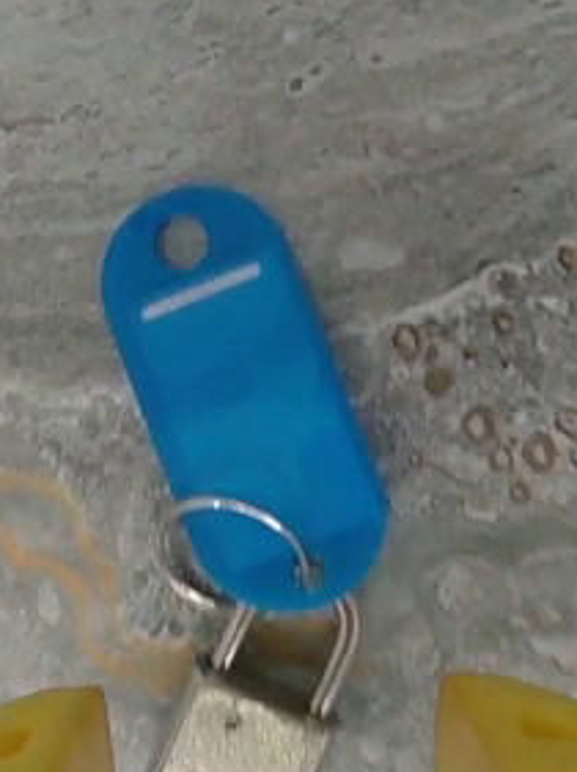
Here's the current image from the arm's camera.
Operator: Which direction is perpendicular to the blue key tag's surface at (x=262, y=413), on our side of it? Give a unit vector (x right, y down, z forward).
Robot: [-0.10, 0.06, -0.99]
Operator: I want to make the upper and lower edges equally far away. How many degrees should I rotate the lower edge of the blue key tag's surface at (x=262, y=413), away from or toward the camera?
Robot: Turn it toward the camera by 5 deg
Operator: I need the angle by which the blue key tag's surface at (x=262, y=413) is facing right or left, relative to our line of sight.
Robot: Left by 7 deg
